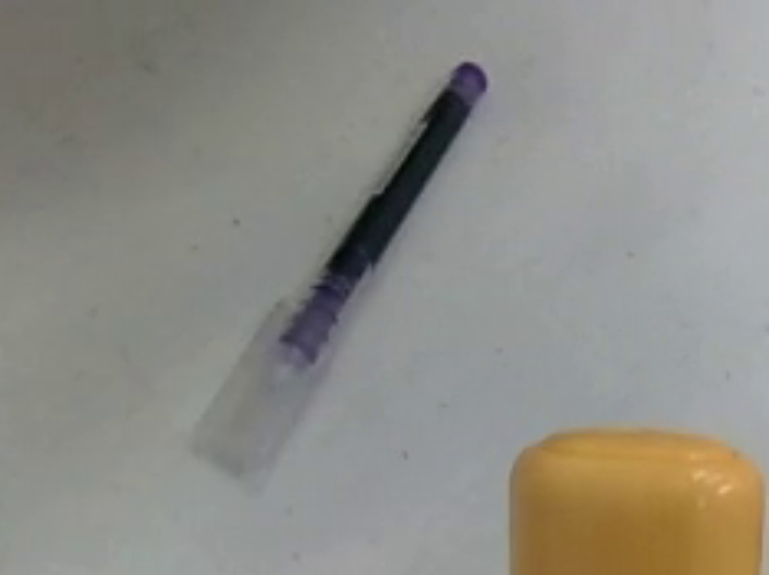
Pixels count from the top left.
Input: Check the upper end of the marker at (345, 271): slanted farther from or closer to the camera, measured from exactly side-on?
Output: Farther.
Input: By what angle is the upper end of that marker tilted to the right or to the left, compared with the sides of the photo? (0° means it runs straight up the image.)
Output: 33° right.
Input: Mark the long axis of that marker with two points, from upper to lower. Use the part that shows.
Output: (479, 68) and (218, 465)
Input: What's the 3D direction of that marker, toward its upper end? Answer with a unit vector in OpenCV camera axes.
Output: [0.44, -0.64, 0.63]
